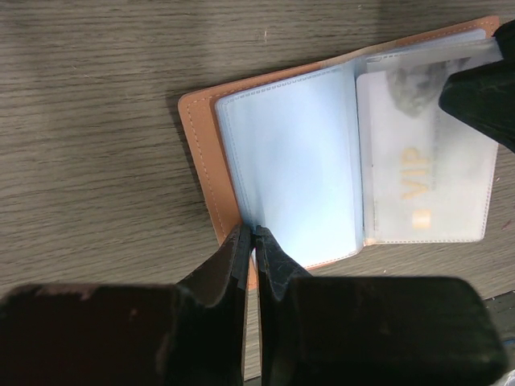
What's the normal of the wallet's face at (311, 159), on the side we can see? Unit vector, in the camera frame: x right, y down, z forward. [0.28, 0.35, -0.89]
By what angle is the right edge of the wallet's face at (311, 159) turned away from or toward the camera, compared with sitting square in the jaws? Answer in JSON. {"direction": "away", "degrees": 16}
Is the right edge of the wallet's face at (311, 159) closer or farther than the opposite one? Farther.
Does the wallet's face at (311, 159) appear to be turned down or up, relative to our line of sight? Down.
